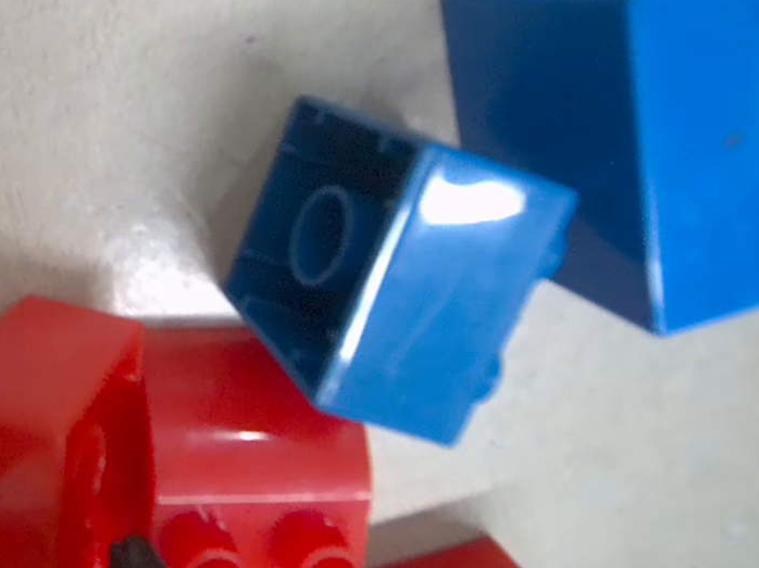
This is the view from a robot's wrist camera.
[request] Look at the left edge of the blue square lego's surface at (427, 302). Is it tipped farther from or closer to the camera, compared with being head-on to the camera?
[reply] Closer
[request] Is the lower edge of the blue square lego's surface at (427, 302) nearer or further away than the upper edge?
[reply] Further away
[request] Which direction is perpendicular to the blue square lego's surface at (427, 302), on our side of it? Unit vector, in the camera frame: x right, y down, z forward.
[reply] [0.44, 0.34, -0.83]
